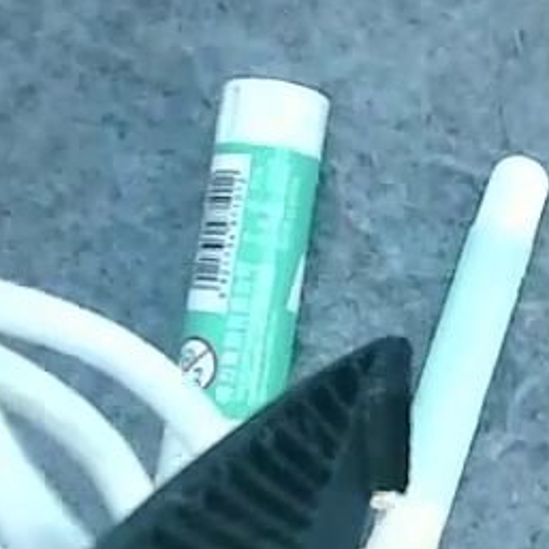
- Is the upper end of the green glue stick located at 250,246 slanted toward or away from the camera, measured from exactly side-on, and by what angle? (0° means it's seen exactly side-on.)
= Away by 8°
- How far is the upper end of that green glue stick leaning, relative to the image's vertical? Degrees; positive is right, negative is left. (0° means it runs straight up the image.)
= 7
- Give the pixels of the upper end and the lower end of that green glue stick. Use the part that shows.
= 270,79 and 228,419
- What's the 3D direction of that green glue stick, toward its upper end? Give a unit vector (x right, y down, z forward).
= x=0.10, y=-0.99, z=0.10
